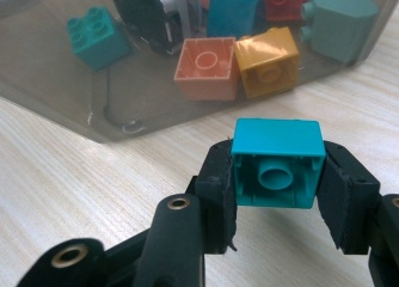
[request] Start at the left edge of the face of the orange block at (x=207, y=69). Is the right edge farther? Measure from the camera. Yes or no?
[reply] yes
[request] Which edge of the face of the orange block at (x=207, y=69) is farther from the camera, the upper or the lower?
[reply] the lower edge
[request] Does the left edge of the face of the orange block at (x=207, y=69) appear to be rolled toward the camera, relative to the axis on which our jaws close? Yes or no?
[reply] yes
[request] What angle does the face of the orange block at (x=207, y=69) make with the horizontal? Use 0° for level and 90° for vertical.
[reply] 85 degrees
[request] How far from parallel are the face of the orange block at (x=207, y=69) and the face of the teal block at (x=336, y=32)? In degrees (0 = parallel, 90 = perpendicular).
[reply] 2 degrees
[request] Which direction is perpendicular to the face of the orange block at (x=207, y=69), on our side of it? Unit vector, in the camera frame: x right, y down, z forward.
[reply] (0.23, 0.88, -0.42)
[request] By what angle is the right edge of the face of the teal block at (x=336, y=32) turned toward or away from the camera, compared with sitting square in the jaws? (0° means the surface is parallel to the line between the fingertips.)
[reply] away from the camera by 18 degrees
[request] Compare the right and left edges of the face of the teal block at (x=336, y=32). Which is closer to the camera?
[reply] the left edge
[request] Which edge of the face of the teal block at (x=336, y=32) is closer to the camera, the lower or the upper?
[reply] the upper edge
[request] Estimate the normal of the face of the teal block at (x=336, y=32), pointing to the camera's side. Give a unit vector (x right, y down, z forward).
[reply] (0.23, 0.86, -0.45)
